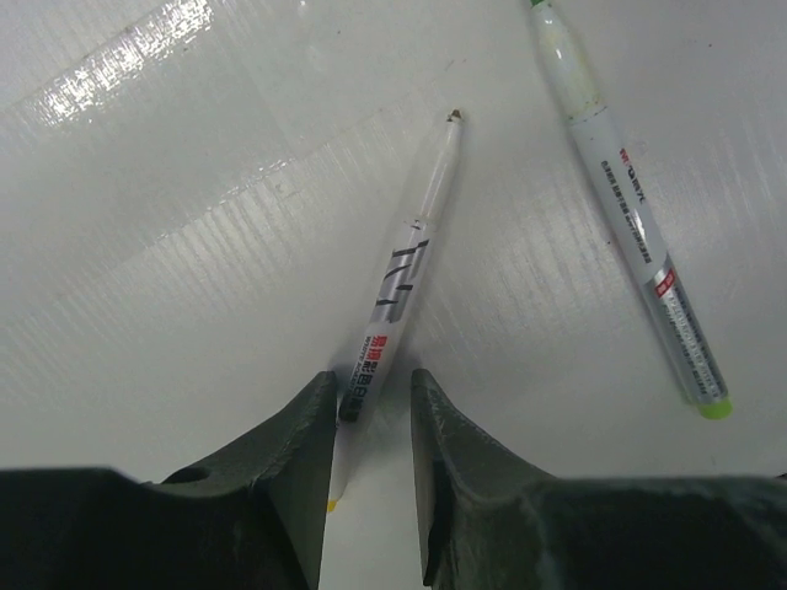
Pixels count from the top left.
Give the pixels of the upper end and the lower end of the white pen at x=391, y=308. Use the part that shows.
x=453, y=109 and x=327, y=510
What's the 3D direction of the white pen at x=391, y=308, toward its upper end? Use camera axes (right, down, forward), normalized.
x=0.29, y=-0.92, z=-0.26
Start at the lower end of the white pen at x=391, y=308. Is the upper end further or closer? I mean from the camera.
closer
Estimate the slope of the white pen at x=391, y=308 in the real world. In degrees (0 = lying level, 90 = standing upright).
4°
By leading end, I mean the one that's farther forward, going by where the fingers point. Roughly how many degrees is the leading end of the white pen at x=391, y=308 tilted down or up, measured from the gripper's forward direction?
up by 58°
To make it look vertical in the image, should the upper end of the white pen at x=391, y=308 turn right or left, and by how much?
turn it left by 17°
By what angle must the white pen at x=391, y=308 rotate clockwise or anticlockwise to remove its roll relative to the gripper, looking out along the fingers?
turn it anticlockwise by 19°
